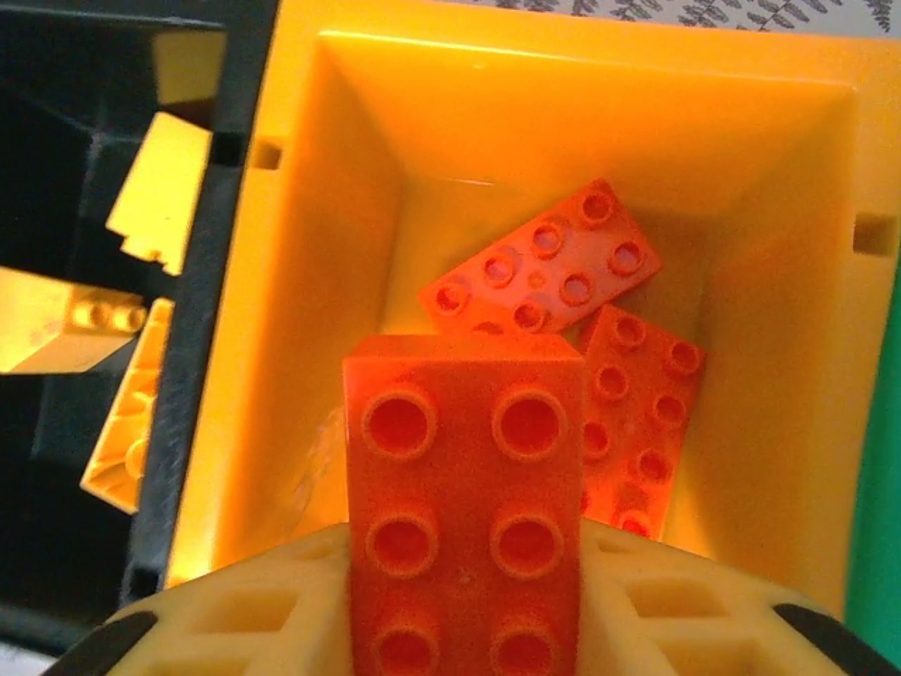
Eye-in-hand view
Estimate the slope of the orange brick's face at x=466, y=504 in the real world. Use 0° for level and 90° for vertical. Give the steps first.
Normal (right, down, forward): (0.00, 0.13, -0.99)
Up: (-0.15, -0.05, -0.99)
Result: 13 degrees
